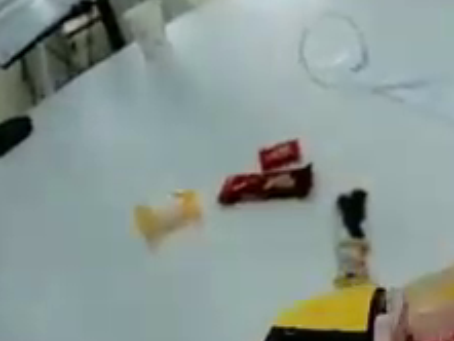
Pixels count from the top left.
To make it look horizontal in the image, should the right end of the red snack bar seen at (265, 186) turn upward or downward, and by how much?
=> turn it downward by 5 degrees
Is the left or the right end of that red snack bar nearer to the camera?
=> the right end
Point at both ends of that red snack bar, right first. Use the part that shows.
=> (313, 181) and (217, 190)
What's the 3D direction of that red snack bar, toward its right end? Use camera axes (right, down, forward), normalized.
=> (0.89, -0.10, -0.45)
